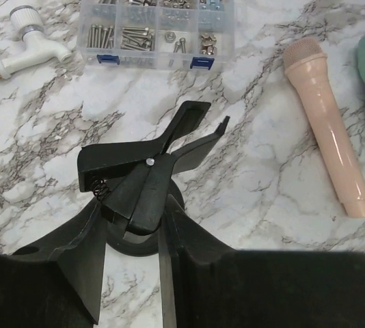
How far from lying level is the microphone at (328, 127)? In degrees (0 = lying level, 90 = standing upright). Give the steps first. Ends: upper (296, 41); lower (360, 217)
Axis, lower to upper (right, down, forward): x=-0.29, y=-0.95, z=0.07
Up: x=0.15, y=-0.19, z=-0.97
Result: 4 degrees
